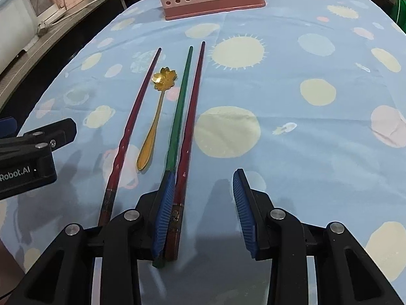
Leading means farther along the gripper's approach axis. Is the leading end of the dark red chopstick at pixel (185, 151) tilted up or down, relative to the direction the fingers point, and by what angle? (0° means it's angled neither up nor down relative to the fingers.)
Up by 39°.

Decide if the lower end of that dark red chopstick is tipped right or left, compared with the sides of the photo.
Left.

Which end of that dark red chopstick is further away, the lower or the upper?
Upper.

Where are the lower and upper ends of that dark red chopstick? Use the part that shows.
(170, 261) and (203, 41)

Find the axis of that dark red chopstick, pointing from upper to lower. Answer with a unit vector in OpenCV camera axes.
[-0.09, 0.87, -0.49]

